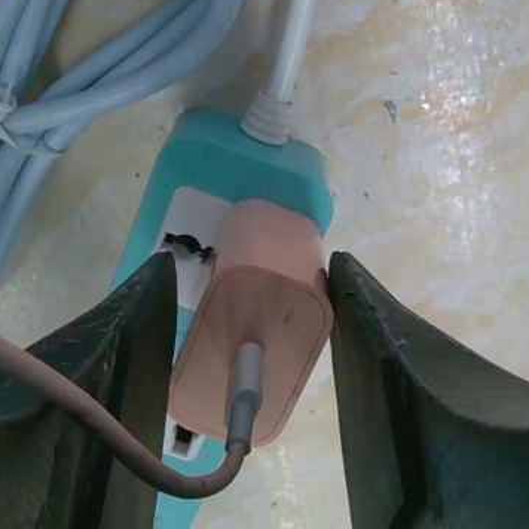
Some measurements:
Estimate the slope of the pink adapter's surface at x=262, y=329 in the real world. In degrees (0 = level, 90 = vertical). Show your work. Normal (right, down, forward): x=-0.05, y=0.33, z=-0.94
Up: x=-0.02, y=0.43, z=-0.90
Result: 6 deg
